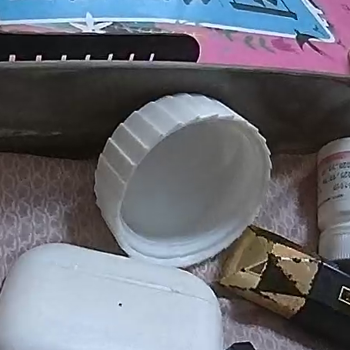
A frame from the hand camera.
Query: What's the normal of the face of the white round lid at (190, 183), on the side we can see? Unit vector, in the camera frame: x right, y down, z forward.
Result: (0.25, 0.54, -0.80)
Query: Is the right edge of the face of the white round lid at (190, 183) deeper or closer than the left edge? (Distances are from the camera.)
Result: Deeper.
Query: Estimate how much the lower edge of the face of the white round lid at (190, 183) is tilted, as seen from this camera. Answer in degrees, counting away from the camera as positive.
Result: 35
